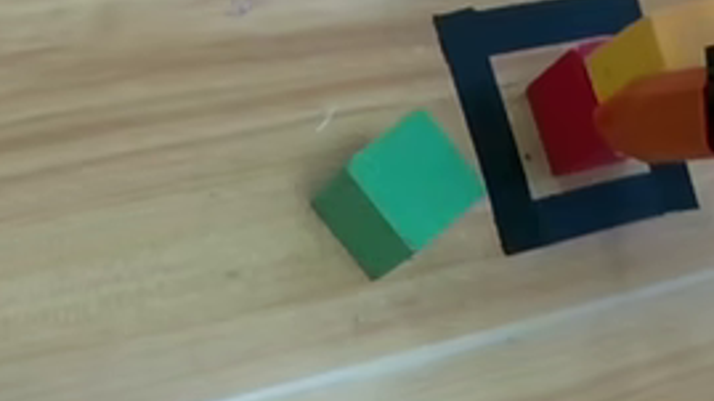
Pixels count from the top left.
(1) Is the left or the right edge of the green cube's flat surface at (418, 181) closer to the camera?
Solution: left
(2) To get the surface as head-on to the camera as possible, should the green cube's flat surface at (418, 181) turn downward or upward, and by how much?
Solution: turn it 21° down
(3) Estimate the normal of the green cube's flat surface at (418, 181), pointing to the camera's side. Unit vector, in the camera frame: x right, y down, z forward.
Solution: (0.33, -0.33, -0.89)
